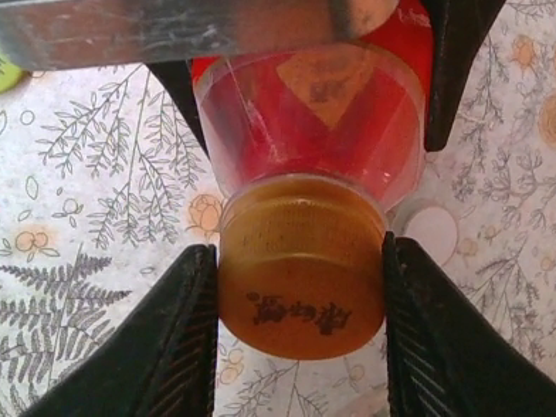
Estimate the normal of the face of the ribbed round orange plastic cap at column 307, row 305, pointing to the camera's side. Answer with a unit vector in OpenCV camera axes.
[-0.01, 0.59, -0.81]
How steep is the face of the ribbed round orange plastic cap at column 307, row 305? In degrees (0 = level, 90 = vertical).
29°
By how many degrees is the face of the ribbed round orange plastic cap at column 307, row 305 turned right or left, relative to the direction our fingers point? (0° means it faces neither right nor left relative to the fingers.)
0°
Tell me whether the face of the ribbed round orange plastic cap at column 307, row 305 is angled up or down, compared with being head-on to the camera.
down
